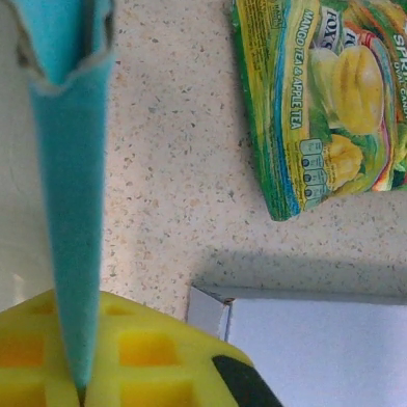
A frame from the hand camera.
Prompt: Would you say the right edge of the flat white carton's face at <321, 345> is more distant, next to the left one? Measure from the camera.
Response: Yes

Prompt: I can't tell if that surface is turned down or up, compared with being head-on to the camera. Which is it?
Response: Down

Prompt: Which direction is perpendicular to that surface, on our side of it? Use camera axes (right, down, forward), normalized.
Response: (0.57, 0.10, -0.81)

